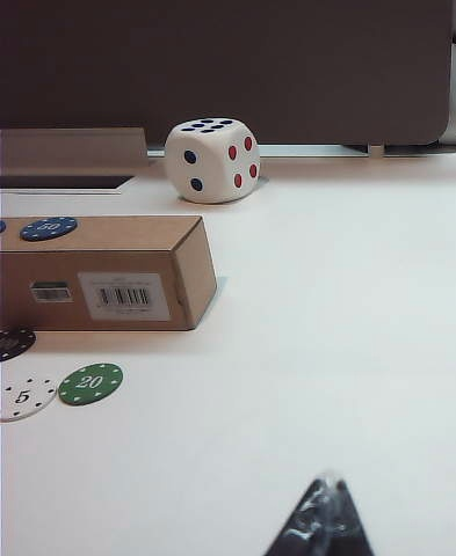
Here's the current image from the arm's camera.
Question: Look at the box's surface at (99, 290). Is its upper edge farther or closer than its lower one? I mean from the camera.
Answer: closer

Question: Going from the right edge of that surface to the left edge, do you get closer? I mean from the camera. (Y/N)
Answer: N

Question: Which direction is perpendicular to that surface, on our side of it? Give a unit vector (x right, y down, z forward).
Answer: (-0.29, 0.46, -0.84)

